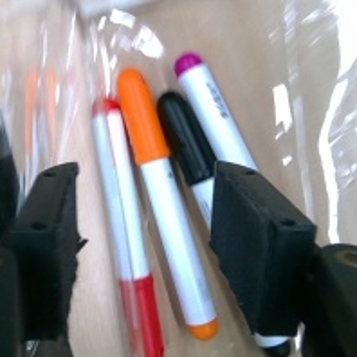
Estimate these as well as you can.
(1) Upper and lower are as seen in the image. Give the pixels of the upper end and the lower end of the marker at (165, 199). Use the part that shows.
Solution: (126, 69) and (207, 339)
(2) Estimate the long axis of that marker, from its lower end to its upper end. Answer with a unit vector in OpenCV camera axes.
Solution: [-0.28, -0.96, -0.07]
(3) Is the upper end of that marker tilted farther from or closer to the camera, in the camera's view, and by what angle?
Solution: 7 deg closer to the camera.
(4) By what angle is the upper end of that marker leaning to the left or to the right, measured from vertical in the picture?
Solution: 17 deg to the left.
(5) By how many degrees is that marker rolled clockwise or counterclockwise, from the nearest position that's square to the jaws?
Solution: 18 deg counterclockwise.
